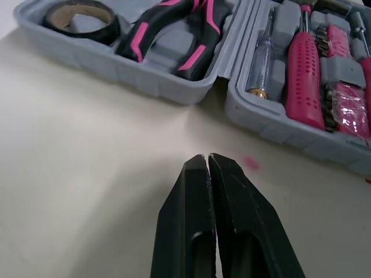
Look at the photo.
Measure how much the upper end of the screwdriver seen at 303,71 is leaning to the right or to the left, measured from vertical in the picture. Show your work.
Ends: upper 304,4; lower 302,130
Result: right by 1 deg
